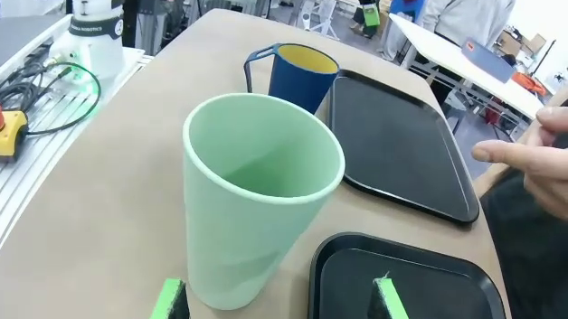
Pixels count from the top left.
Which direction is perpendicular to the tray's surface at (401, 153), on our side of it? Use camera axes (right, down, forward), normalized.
[0.28, -0.72, -0.64]
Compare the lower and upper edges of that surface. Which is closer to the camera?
Lower
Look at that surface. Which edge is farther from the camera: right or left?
Right
